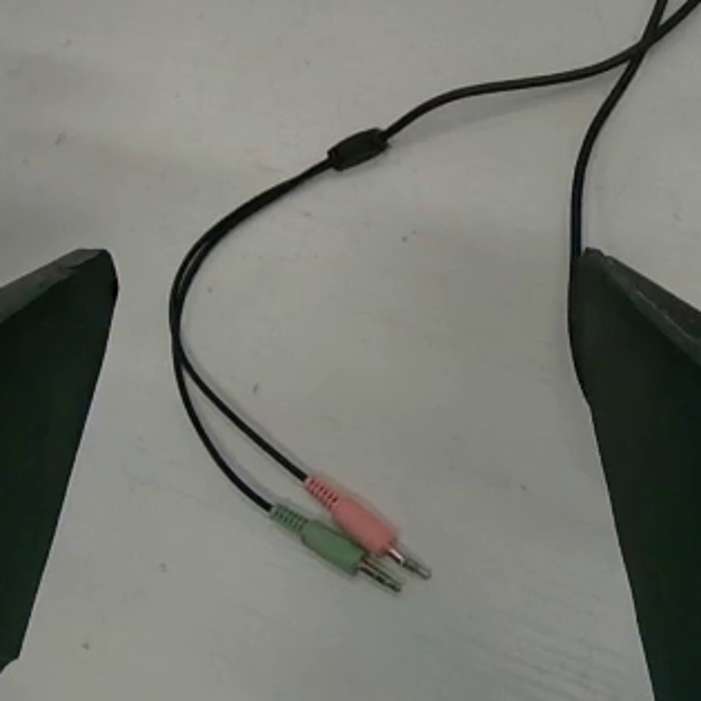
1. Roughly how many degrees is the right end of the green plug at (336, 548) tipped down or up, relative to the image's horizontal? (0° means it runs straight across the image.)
down by 33°
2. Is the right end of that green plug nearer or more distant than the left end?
nearer
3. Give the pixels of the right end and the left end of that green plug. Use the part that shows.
(400, 590) and (273, 507)
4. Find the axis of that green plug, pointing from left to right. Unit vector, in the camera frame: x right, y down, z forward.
[0.82, 0.43, -0.39]
